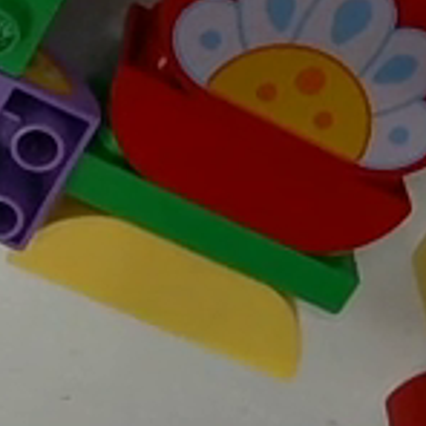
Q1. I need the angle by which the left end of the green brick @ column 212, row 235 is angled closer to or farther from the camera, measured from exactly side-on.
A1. 16 deg closer.

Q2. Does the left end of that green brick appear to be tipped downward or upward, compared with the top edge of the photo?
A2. Up.

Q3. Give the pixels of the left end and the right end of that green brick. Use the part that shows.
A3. column 73, row 170 and column 351, row 299

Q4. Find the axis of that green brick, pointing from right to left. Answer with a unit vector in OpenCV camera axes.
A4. [-0.87, -0.41, -0.27]

